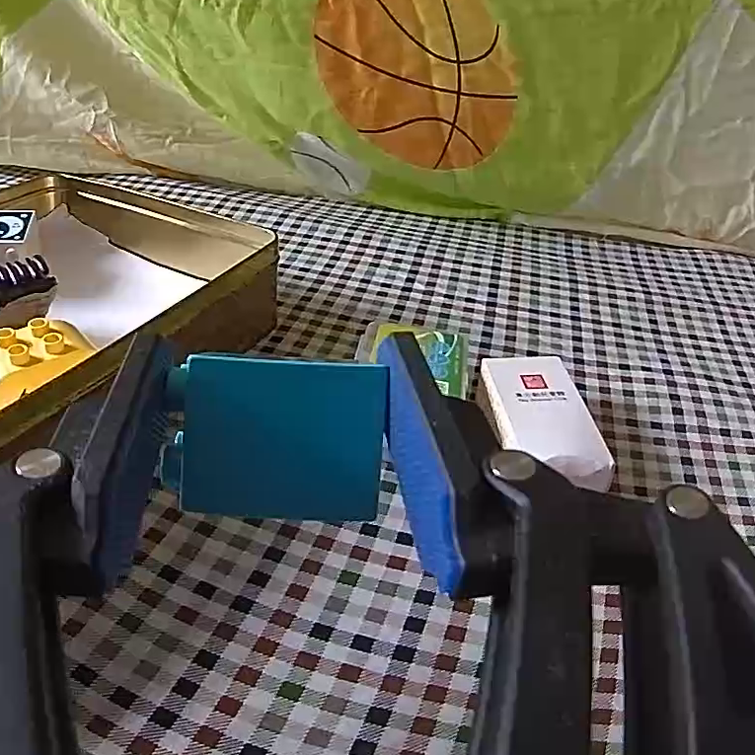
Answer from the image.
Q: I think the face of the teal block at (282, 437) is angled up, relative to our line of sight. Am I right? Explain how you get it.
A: Normal (right, down, forward): [0.16, 0.17, -0.97]
Result: no
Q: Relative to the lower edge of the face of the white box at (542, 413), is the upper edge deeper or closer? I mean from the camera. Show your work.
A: Normal (right, down, forward): [0.11, -0.80, -0.59]
Result: deeper
